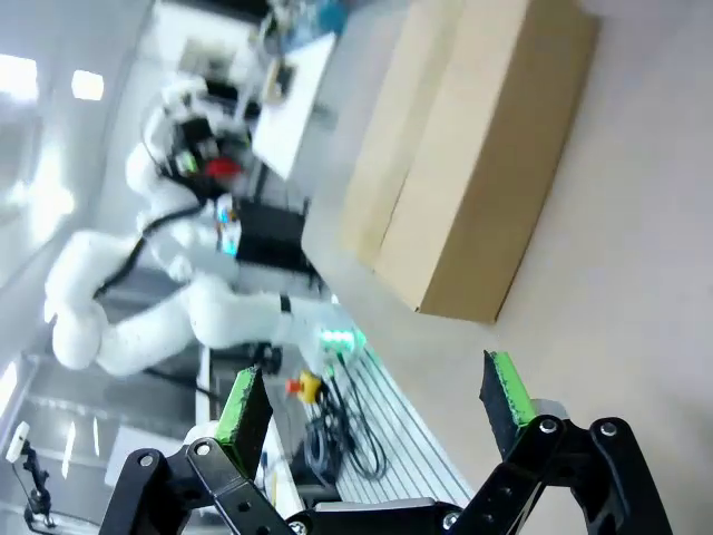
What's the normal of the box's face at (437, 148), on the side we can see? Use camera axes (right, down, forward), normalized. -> x=-0.89, y=-0.17, z=-0.43
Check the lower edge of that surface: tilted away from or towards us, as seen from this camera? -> towards
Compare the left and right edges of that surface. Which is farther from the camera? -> left
